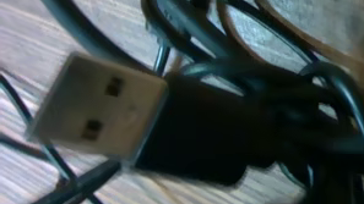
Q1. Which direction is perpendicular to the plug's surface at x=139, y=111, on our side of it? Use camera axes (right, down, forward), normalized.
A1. x=0.15, y=0.18, z=-0.97

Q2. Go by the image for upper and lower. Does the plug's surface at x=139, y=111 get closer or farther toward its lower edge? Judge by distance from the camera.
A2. farther

